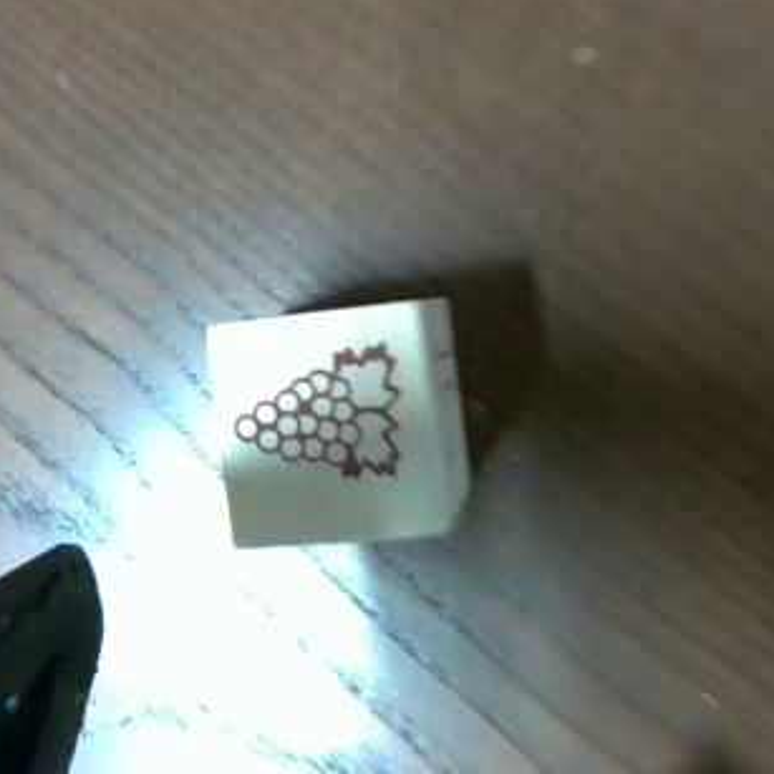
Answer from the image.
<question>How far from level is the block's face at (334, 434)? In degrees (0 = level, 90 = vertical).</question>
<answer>0°.</answer>
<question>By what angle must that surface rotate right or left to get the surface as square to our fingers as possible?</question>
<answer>Turn it right by 7°.</answer>
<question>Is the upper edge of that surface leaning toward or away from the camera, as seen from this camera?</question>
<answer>Toward the camera.</answer>
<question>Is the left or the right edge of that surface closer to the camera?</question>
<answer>The right edge.</answer>
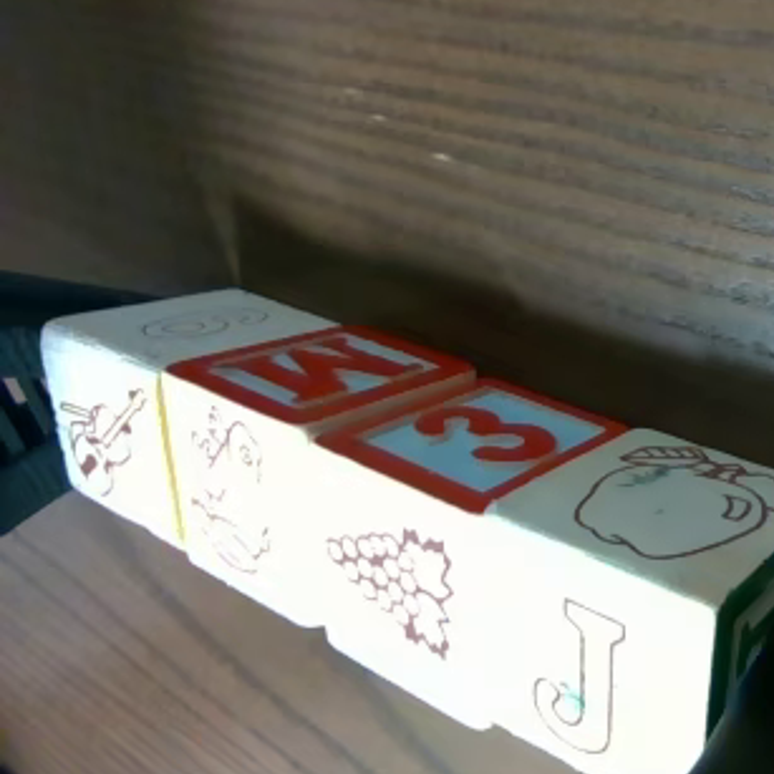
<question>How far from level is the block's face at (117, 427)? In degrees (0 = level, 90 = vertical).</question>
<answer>2°.</answer>
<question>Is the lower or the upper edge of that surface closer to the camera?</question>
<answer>The upper edge.</answer>
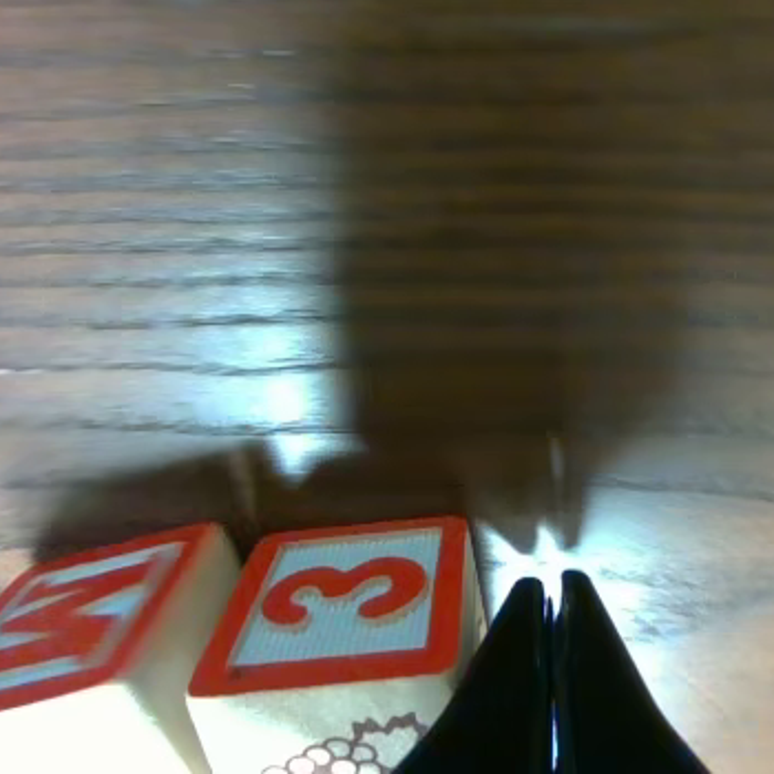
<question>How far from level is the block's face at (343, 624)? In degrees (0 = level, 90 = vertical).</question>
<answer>88°.</answer>
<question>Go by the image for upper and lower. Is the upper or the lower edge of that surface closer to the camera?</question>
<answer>The lower edge.</answer>
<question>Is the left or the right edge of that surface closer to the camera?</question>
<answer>The right edge.</answer>
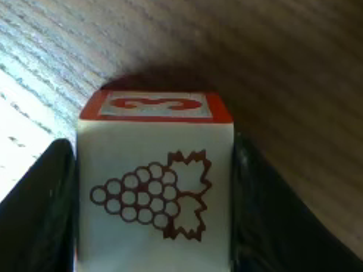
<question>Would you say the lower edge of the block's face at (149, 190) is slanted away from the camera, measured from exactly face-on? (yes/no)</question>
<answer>Yes.</answer>
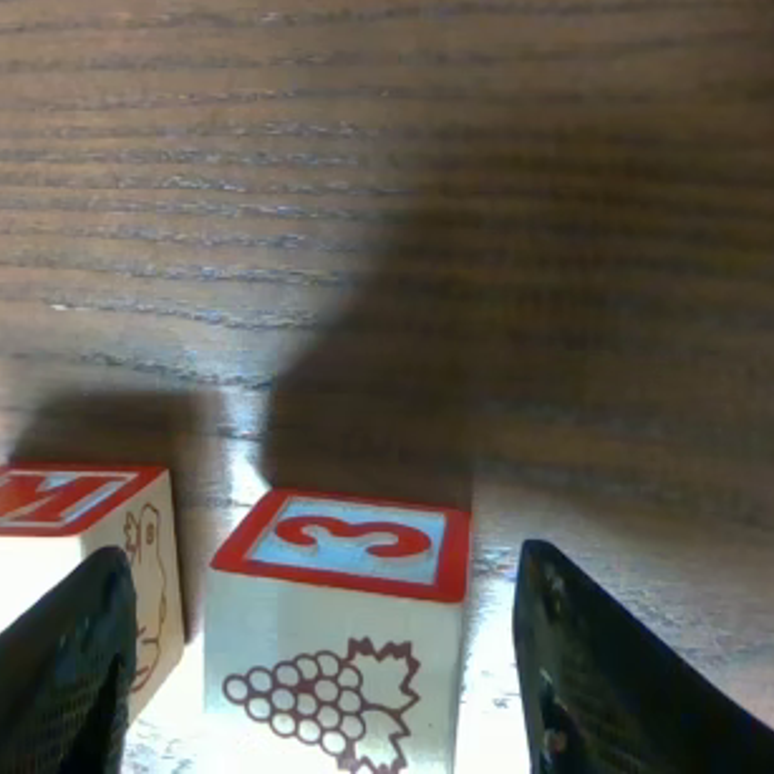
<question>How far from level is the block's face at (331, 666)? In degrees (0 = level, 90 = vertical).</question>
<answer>3°.</answer>
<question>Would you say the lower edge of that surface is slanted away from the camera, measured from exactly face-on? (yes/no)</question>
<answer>Yes.</answer>
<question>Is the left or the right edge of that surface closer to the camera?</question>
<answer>The right edge.</answer>
